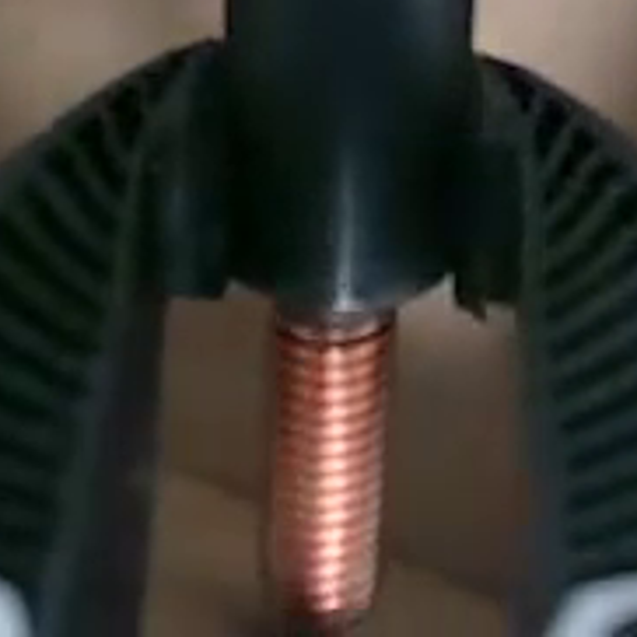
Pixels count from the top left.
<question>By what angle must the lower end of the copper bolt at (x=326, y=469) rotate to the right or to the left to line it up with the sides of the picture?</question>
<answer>Turn it 3° to the right</answer>
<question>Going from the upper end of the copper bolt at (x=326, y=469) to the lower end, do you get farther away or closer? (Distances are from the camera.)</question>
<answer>Farther away</answer>
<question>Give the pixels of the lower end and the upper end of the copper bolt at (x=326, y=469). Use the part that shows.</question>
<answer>(x=318, y=632) and (x=334, y=317)</answer>
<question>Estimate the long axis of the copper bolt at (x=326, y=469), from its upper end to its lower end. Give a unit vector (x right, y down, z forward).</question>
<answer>x=-0.03, y=0.84, z=0.55</answer>
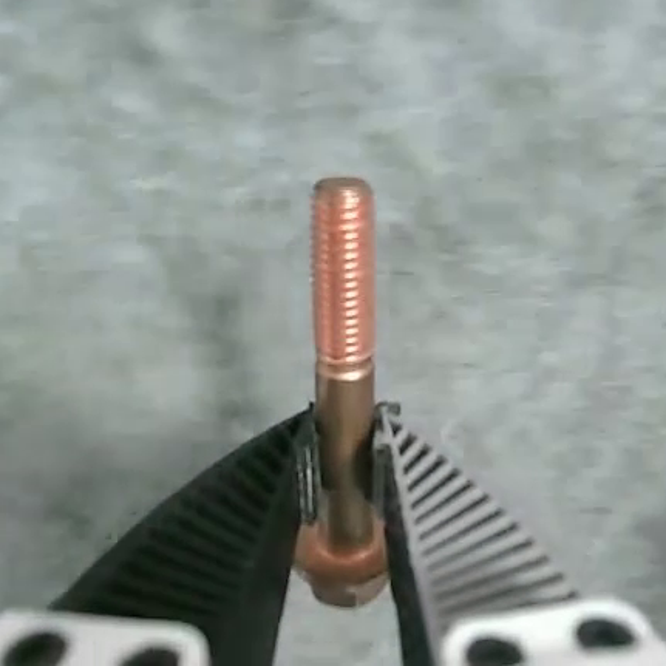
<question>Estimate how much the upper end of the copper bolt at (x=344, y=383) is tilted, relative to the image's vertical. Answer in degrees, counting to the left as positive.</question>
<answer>0</answer>
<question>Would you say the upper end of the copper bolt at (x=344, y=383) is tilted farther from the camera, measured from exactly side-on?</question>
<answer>No</answer>
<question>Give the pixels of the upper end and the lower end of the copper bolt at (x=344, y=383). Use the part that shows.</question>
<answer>(x=342, y=178) and (x=346, y=605)</answer>
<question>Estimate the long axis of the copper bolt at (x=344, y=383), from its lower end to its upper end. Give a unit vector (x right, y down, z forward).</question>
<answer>x=-0.02, y=-0.88, z=-0.47</answer>
